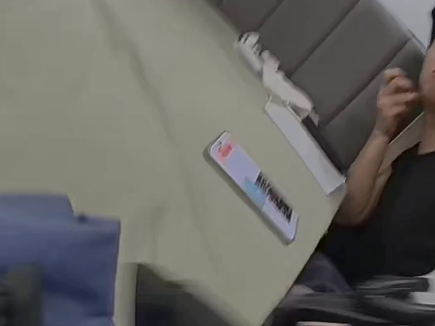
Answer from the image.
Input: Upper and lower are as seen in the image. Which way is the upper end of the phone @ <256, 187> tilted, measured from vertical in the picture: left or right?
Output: left
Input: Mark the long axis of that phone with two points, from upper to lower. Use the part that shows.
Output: <215, 139> and <296, 237>
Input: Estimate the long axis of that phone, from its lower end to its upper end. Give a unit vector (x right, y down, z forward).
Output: (-0.65, -0.76, 0.04)
